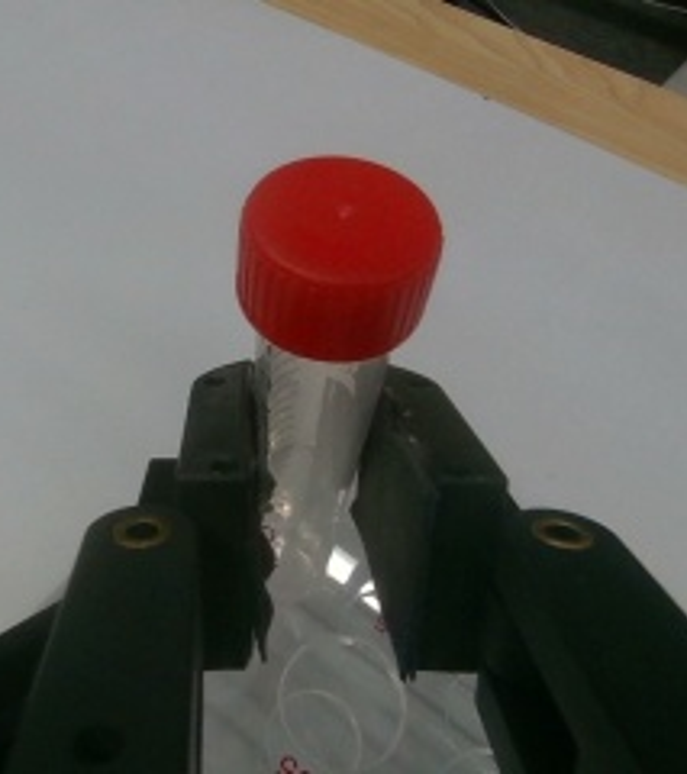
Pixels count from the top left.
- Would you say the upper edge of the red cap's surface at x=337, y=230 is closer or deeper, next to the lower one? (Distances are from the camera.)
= Deeper.
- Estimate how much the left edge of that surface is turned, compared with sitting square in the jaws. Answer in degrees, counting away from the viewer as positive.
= 1
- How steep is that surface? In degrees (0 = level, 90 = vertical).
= 1°.
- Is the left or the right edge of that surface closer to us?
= The left edge.
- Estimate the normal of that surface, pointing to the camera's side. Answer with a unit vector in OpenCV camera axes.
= [0.12, -0.55, -0.83]
